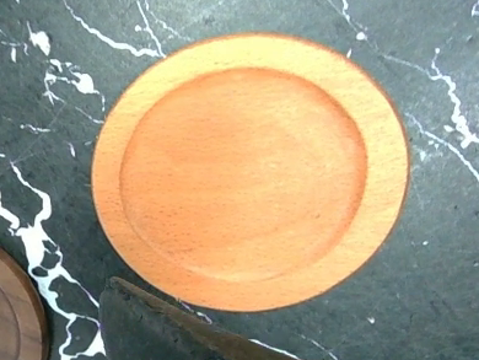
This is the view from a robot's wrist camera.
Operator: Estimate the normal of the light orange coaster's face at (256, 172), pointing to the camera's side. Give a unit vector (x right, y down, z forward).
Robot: (0.06, 0.16, -0.98)
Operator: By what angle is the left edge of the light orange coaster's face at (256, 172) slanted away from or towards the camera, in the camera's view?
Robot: towards the camera by 5 degrees
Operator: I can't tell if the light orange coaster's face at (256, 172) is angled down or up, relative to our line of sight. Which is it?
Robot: down
